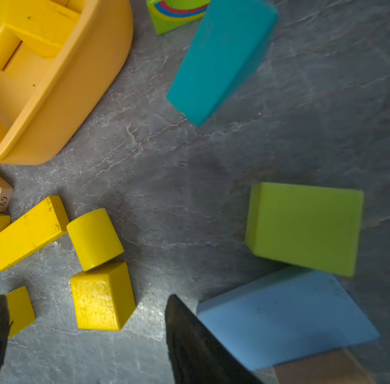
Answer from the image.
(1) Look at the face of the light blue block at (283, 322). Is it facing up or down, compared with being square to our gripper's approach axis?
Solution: Up.
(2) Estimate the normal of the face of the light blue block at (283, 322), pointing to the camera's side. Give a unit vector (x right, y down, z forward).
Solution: x=-0.05, y=-0.01, z=-1.00
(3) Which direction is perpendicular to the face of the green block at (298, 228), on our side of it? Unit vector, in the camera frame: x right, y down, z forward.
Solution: x=-0.05, y=-0.01, z=-1.00
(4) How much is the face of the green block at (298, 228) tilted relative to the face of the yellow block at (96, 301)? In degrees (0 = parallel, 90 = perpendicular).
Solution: 0°.
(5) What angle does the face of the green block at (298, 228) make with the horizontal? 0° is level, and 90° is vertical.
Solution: 1°.
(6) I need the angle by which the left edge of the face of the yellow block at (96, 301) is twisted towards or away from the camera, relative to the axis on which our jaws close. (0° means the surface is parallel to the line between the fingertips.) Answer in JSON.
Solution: {"direction": "away", "degrees": 29}
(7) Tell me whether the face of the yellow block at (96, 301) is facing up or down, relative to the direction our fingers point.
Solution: Up.
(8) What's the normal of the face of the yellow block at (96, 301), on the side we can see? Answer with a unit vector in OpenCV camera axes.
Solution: x=-0.04, y=-0.02, z=-1.00
